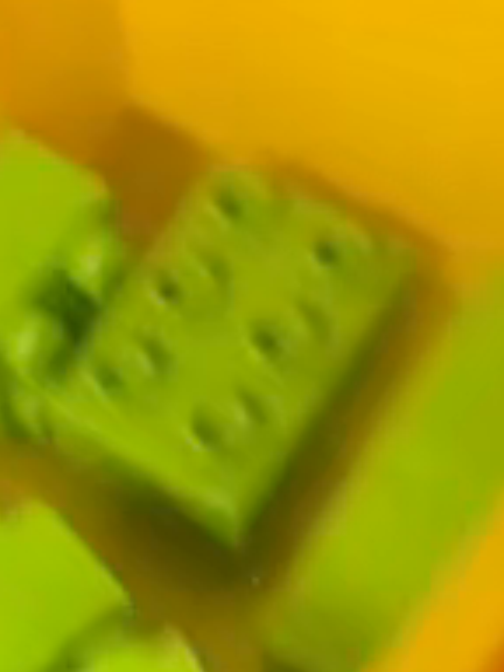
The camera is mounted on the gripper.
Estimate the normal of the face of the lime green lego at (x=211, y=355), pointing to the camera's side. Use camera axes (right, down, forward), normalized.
(-0.03, -0.48, -0.88)
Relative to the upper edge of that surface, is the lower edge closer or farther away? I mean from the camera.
Closer
